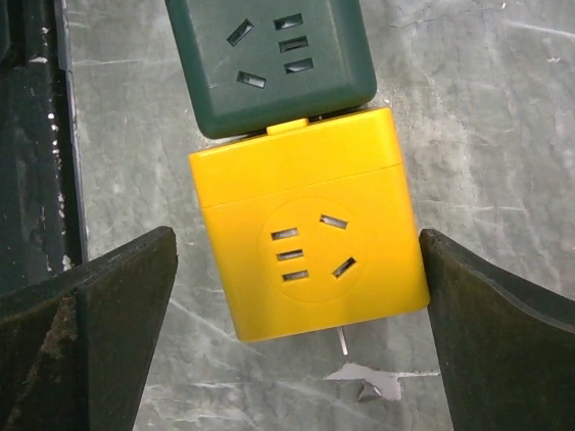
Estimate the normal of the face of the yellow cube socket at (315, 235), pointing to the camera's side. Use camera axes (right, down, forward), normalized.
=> x=-0.14, y=0.19, z=-0.97
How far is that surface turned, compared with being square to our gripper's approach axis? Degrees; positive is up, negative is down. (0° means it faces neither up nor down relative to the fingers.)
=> 43
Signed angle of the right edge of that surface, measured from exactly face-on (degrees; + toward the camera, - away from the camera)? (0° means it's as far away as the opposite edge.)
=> 5
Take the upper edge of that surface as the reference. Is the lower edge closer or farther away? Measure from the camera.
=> Farther away.
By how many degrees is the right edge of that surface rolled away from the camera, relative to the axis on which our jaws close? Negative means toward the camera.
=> -5
